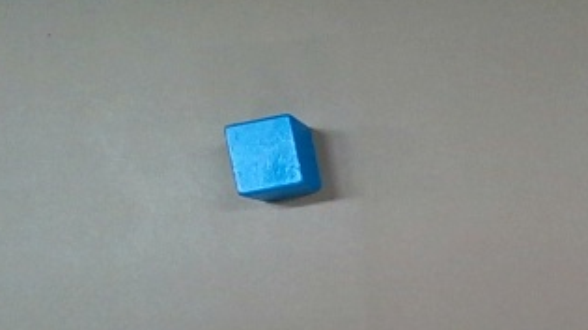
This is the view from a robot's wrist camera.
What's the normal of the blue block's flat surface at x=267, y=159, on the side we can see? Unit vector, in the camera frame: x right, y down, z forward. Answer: [-0.26, -0.13, -0.96]
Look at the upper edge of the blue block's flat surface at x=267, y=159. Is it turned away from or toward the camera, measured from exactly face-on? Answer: Away from the camera
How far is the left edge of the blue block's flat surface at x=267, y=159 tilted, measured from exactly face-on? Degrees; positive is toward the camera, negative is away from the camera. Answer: -17
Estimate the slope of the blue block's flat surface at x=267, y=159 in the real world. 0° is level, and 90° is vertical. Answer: 2°
